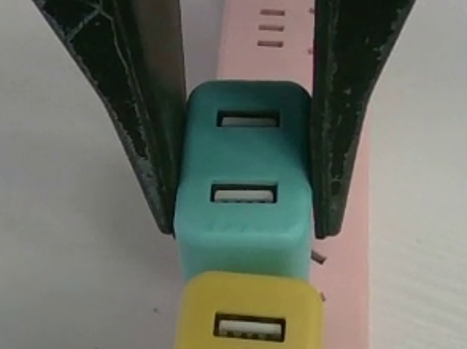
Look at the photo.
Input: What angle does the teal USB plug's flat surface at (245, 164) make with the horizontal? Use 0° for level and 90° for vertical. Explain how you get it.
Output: Normal (right, down, forward): (-0.02, -0.59, -0.81)
Up: (0.03, -0.60, -0.80)
Result: 3 degrees.
